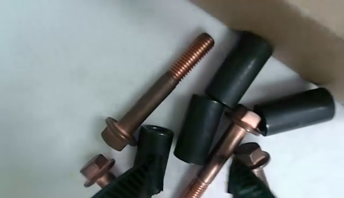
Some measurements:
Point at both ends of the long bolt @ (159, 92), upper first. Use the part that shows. (211, 36) and (108, 145)
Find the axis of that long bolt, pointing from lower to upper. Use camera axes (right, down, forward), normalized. [0.69, -0.72, -0.03]
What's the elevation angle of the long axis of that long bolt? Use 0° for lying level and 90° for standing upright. 2 degrees
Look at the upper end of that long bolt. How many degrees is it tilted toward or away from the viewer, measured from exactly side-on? 3 degrees toward
